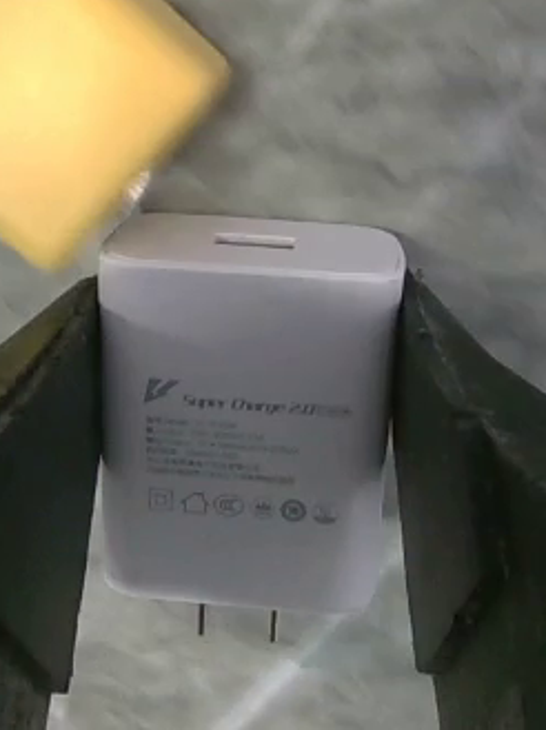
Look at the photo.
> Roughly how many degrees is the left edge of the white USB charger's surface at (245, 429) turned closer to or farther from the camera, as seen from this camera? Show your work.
Normal (right, down, forward): (-0.05, 0.46, -0.89)
Result: farther from the camera by 5°
